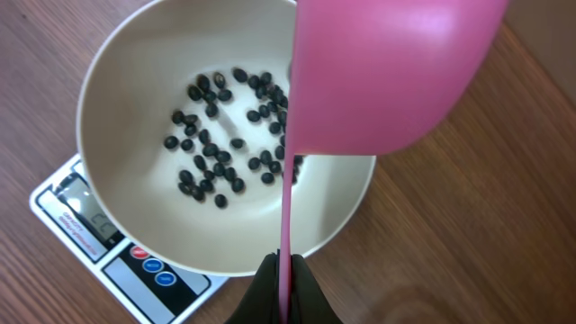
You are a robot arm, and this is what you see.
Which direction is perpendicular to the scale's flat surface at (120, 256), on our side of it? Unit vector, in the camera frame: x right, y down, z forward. [0.10, -0.02, -0.99]
